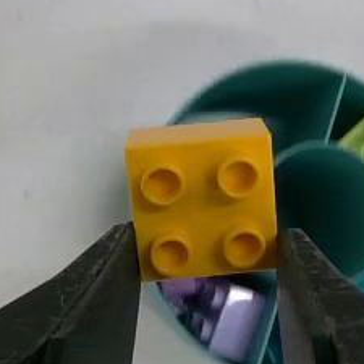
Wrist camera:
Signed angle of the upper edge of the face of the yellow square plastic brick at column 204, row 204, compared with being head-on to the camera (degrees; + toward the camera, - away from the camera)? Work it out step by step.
Normal (right, down, forward): (-0.07, 0.26, -0.96)
Result: 17
